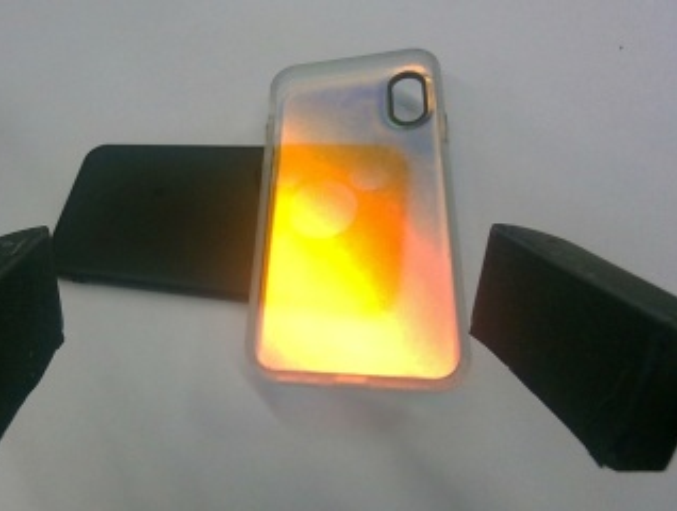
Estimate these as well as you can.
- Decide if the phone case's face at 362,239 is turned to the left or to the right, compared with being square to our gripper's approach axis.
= Left.
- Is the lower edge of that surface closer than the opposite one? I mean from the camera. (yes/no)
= Yes.
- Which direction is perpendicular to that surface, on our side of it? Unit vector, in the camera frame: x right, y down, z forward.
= [-0.03, -0.42, -0.91]
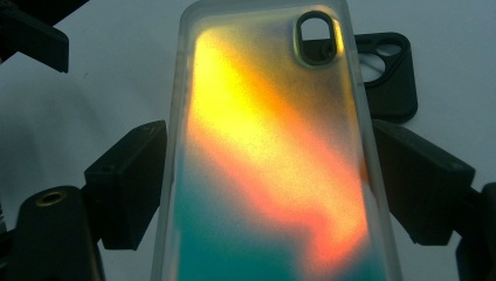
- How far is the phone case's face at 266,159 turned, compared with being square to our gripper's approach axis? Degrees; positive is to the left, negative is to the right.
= 6
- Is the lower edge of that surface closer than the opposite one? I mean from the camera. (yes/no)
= Yes.
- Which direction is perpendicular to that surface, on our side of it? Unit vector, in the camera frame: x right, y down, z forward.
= [-0.07, -0.32, -0.94]
